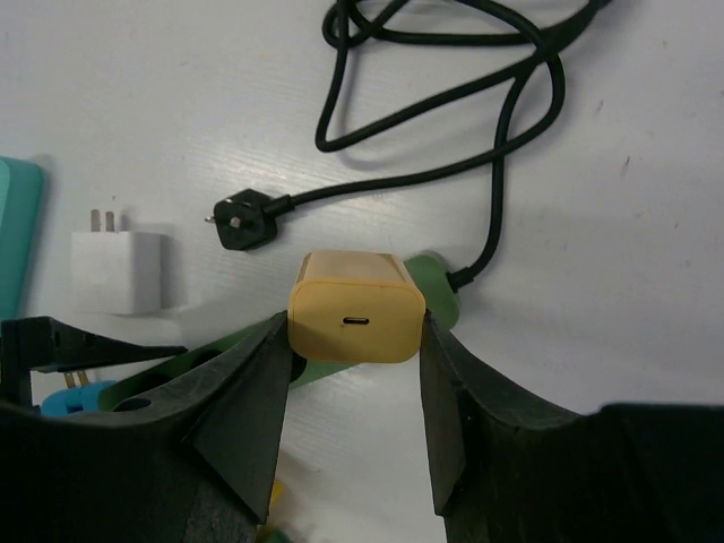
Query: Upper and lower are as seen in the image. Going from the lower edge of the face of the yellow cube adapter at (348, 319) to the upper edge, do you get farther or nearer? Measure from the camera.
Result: Nearer
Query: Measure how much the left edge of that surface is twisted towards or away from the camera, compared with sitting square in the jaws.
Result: Towards by 2 degrees
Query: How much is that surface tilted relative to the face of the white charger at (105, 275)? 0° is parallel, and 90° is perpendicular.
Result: 22 degrees
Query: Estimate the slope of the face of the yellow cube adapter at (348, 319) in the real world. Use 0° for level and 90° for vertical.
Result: 23 degrees
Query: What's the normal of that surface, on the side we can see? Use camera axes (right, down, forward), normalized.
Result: x=0.00, y=0.33, z=-0.95
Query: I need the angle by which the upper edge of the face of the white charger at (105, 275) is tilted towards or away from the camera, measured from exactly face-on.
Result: Towards by 2 degrees
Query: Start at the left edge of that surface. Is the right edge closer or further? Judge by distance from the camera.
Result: Closer
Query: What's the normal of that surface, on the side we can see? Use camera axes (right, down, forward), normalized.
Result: x=-0.22, y=0.03, z=-0.97
